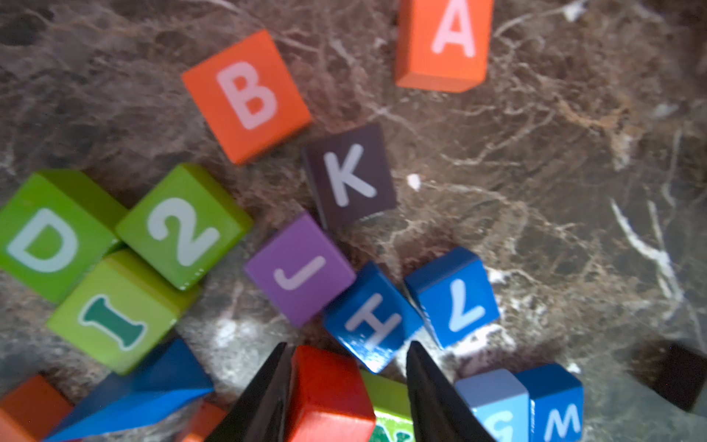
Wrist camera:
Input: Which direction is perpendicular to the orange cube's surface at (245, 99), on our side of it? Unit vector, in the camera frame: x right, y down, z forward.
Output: x=0.16, y=0.19, z=-0.97
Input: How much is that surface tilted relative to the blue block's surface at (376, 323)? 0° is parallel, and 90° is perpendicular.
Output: 1 degree
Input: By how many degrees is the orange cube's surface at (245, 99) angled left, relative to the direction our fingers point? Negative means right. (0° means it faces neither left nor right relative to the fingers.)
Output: -8
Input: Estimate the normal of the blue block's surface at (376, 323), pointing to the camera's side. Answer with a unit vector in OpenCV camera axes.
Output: x=0.18, y=0.19, z=-0.97
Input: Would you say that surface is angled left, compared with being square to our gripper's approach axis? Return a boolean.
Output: False
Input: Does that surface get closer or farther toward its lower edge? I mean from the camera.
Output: Farther
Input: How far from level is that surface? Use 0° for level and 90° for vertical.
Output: 1 degree
